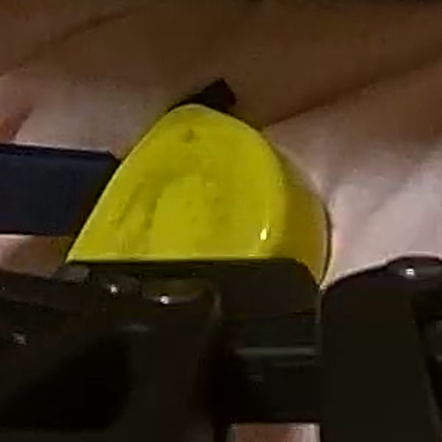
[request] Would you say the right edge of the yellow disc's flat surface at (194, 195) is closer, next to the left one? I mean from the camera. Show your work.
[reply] Normal (right, down, forward): [-0.51, -0.36, -0.78]
Result: yes
